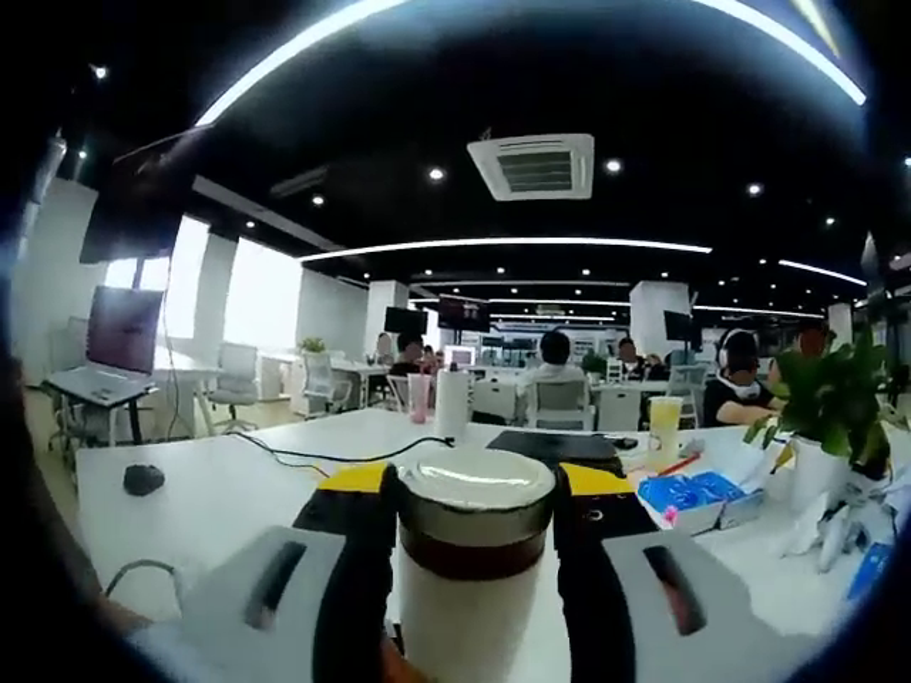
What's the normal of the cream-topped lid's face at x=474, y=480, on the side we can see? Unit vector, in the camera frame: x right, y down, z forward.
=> x=0.02, y=-0.98, z=-0.19
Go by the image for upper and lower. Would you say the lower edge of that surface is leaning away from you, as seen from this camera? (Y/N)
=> N
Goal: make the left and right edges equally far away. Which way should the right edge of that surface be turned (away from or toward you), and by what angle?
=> Turn it toward me by 3 degrees
